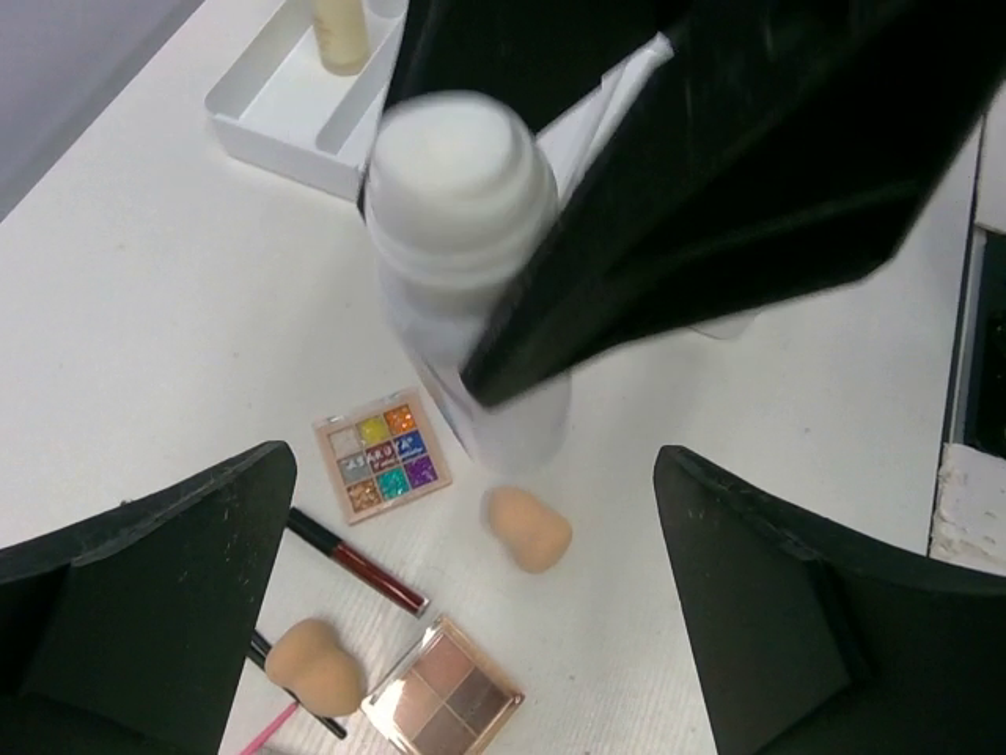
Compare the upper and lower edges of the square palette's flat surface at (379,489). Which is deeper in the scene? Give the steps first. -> Normal (right, down, forward): (0.06, -0.40, -0.91)
Result: upper
